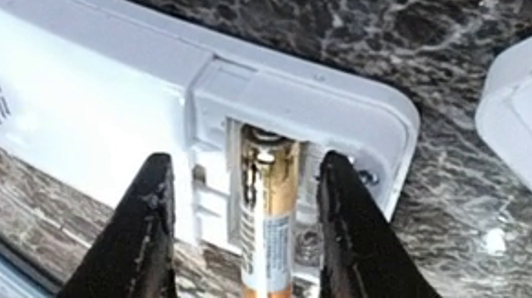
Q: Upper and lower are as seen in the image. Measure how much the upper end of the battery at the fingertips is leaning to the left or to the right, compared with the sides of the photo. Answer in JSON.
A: {"direction": "right", "degrees": 1}
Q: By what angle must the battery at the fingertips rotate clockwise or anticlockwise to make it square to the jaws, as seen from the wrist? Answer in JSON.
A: {"turn": "none", "degrees": 0}
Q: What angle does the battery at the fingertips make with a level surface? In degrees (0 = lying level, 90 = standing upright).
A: 16 deg
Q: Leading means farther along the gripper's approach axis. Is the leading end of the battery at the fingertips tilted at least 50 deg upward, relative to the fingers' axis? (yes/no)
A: Yes
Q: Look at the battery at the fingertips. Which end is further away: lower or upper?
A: Lower
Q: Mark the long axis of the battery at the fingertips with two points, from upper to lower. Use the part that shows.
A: [271, 127] and [267, 297]
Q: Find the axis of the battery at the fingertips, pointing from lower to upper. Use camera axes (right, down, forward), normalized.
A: (0.01, -0.81, -0.59)
